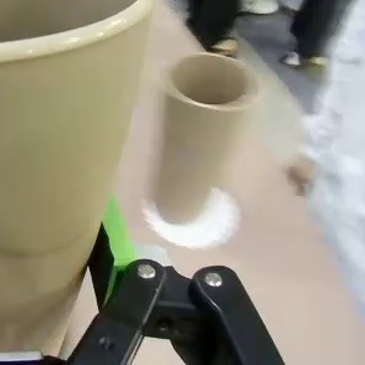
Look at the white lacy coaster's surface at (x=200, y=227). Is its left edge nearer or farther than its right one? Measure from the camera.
Nearer.

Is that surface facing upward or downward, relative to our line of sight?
Up.

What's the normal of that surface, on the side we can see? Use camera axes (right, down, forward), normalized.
[0.16, -0.69, -0.70]

